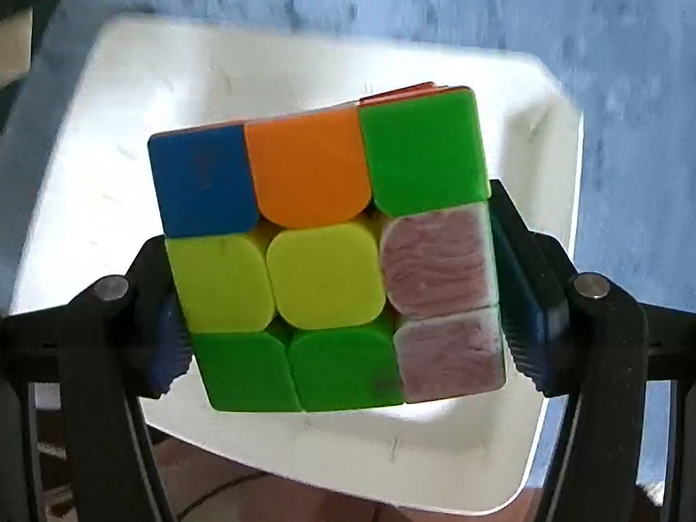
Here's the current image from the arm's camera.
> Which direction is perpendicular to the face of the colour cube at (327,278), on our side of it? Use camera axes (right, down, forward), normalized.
(-0.09, 0.32, -0.94)
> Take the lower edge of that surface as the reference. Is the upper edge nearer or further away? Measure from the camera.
Nearer
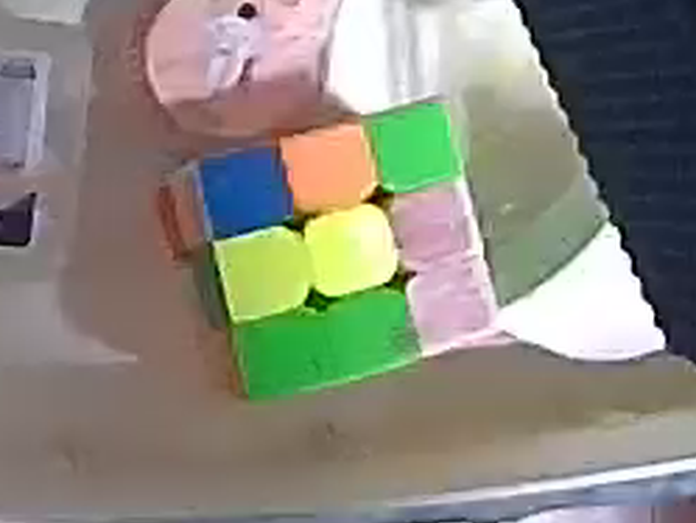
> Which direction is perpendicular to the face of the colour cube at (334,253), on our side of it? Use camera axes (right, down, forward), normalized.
(0.23, -0.01, -0.97)
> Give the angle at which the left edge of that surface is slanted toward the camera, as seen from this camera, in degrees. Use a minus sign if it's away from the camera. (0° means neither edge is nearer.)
13
